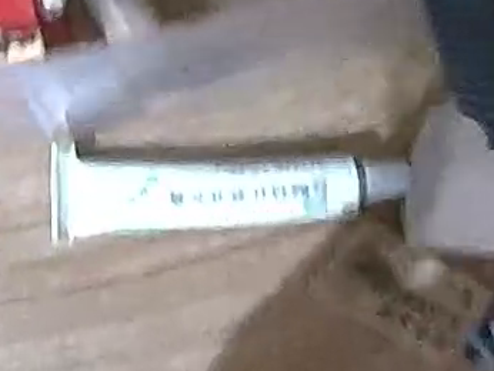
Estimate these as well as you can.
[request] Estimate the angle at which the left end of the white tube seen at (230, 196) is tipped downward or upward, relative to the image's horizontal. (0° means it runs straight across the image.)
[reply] down by 3°
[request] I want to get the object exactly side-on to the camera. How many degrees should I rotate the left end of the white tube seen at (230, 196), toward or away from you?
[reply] turn it away from me by 2°
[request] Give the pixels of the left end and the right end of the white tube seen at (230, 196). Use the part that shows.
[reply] (48, 196) and (411, 178)
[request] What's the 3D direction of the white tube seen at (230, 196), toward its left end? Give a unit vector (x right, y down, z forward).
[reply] x=-1.00, y=0.05, z=-0.05
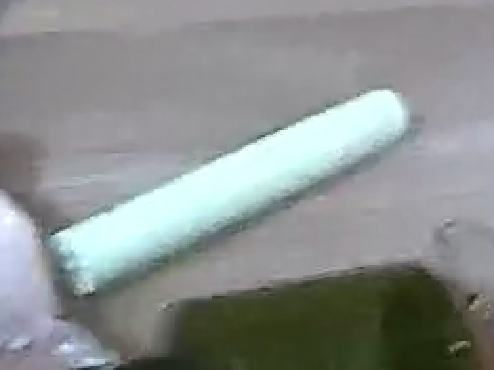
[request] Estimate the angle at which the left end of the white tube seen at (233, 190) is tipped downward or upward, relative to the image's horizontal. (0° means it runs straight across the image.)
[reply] down by 26°
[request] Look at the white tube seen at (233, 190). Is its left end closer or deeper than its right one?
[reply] closer
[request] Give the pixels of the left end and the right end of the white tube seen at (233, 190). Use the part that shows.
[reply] (59, 273) and (407, 106)
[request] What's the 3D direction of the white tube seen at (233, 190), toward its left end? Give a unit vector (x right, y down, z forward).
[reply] x=-0.74, y=0.35, z=-0.57
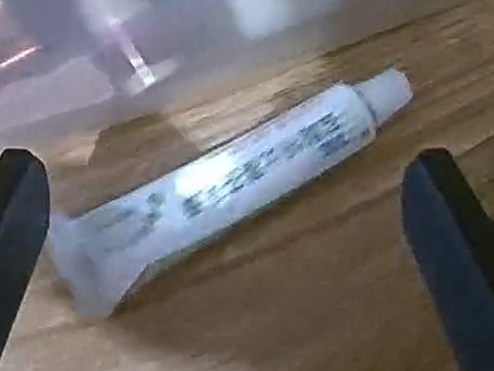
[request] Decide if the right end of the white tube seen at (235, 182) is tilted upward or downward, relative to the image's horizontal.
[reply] up
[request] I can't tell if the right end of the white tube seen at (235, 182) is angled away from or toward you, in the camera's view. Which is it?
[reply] away
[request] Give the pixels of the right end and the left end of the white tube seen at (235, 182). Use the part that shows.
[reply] (404, 75) and (62, 279)
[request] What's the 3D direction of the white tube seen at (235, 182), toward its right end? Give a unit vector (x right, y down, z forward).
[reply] x=0.84, y=-0.52, z=0.15
